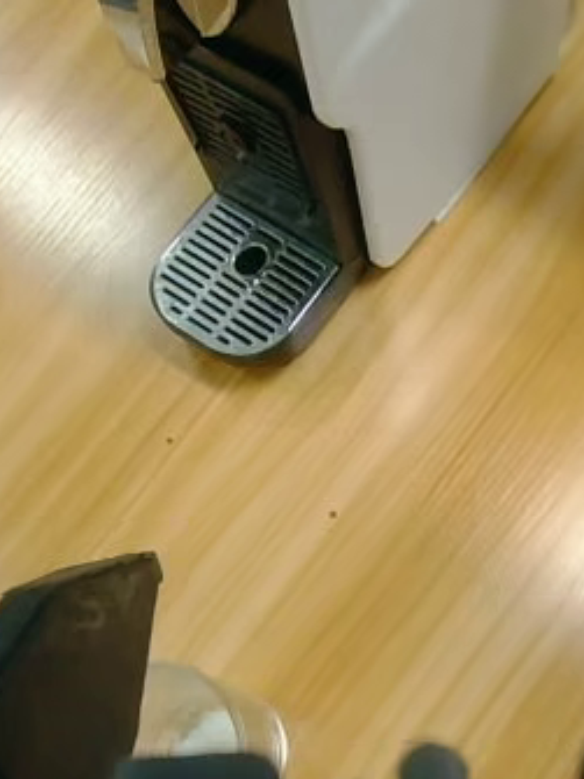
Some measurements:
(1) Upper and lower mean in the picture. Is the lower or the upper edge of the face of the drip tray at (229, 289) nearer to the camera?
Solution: Lower
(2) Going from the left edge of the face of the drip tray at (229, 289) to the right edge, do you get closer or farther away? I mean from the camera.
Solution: Closer
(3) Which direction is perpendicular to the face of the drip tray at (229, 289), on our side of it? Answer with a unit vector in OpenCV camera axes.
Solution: [-0.21, -0.46, -0.86]
